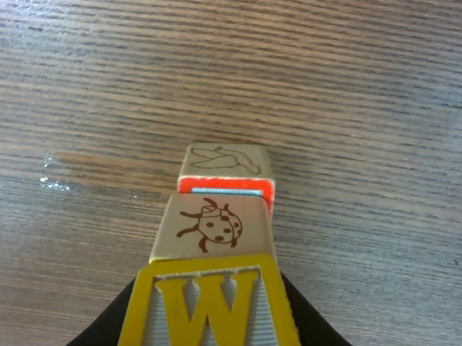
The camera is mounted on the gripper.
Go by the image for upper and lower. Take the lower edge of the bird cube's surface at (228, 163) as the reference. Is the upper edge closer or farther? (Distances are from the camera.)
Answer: Farther
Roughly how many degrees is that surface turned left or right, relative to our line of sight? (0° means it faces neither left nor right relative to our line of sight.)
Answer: 6 degrees right
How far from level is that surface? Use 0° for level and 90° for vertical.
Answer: 89 degrees
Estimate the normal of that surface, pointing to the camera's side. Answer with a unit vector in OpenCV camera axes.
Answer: (0.05, -0.91, -0.41)
